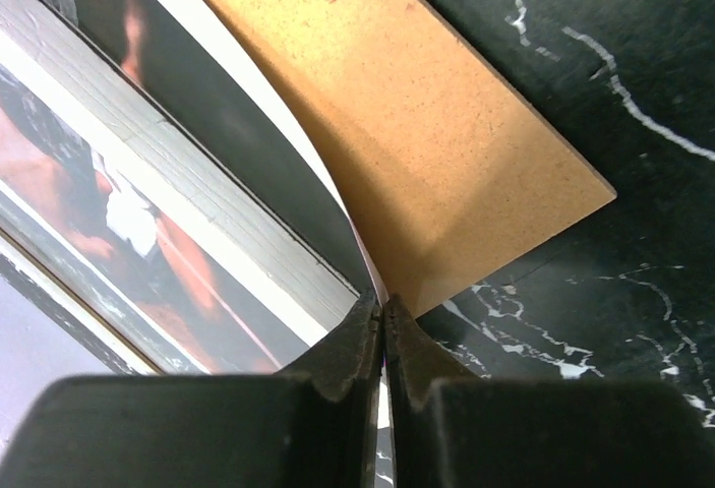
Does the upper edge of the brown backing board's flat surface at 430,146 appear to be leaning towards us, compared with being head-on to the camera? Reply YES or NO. YES
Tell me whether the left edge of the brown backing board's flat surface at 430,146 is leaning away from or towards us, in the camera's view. Away from us
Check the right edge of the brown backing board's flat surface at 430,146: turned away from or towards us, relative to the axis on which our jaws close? Towards us
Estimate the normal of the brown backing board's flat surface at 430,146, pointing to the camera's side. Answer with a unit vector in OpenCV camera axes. x=-0.49, y=0.56, z=-0.67
